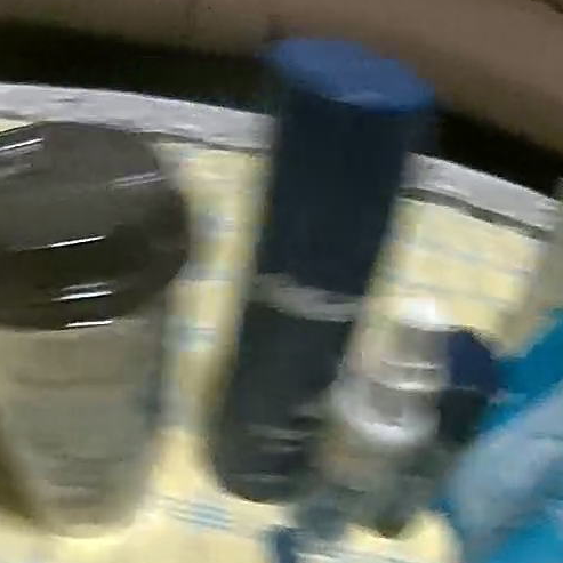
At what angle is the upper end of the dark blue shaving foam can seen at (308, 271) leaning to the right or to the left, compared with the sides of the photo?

Right by 16°

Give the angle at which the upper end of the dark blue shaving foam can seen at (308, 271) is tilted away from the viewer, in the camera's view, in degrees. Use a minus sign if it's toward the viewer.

-38

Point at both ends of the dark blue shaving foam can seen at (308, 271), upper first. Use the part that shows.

(359, 46) and (232, 492)

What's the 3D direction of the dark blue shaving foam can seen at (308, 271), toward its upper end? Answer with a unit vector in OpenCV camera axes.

(0.24, -0.78, -0.57)

